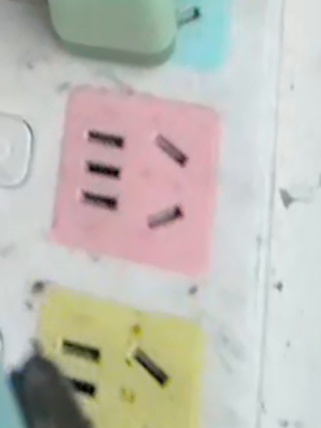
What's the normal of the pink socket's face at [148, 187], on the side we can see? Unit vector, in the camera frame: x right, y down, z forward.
(-0.02, -0.12, -0.99)
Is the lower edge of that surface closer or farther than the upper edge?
closer
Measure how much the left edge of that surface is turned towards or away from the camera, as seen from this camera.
1° away
